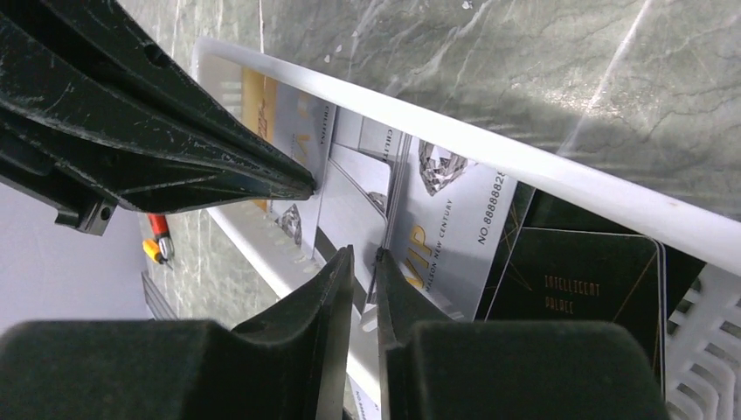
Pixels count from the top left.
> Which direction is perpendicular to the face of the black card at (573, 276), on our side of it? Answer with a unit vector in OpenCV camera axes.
x=-0.70, y=0.15, z=-0.70
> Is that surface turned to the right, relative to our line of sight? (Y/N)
N
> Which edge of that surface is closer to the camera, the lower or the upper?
Upper.
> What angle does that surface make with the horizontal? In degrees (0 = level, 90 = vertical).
5 degrees.
